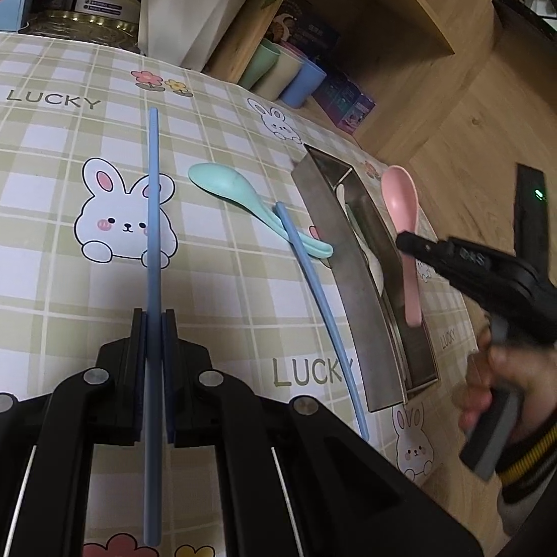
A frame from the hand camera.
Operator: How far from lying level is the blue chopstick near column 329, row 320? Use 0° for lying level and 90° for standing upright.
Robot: 2 degrees
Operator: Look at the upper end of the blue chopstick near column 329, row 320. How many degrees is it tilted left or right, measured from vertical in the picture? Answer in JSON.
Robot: {"direction": "left", "degrees": 21}
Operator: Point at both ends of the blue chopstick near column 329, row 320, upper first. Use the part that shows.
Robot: column 276, row 202 and column 365, row 441
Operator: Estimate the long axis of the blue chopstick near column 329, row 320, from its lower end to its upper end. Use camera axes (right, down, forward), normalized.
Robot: (-0.38, -0.89, 0.23)
